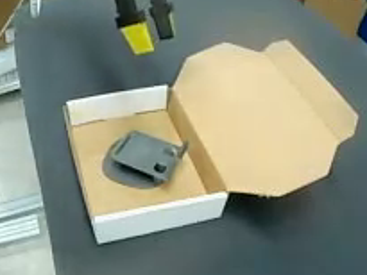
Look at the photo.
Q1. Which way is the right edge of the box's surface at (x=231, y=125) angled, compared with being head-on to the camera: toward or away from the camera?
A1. Toward

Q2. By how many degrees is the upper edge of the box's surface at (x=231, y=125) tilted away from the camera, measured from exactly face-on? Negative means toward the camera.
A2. 41

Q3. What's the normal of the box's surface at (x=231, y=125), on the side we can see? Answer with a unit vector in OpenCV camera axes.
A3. (-0.24, -0.62, -0.74)

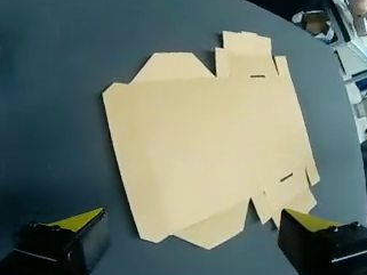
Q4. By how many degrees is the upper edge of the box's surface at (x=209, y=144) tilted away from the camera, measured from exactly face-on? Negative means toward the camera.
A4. 13

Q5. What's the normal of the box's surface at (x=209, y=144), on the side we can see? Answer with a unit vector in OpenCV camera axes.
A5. (0.52, -0.21, -0.83)

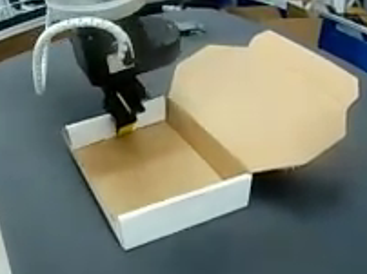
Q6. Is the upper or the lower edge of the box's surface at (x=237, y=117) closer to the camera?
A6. Lower

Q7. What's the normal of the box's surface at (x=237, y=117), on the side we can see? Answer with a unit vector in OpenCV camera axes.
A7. (-0.36, -0.68, -0.64)

